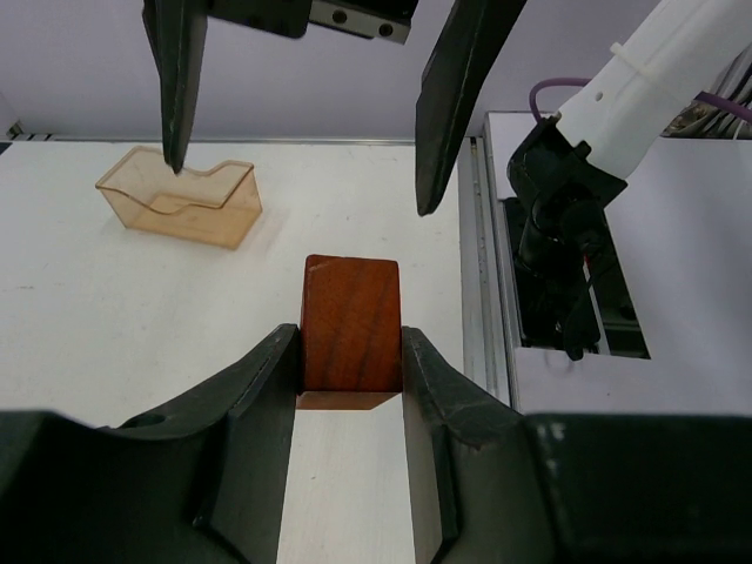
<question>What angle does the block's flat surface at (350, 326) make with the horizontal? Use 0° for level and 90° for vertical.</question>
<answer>21 deg</answer>
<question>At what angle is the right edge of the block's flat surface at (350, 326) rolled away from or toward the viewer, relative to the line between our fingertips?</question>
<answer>Away by 9 deg</answer>
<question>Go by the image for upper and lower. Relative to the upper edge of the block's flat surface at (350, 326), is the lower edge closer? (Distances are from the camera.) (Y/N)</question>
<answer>Y</answer>
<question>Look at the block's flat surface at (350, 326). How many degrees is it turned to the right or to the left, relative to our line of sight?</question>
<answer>Right by 6 deg</answer>
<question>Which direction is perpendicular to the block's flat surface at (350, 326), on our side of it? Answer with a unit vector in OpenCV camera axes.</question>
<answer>[0.16, -0.38, -0.91]</answer>
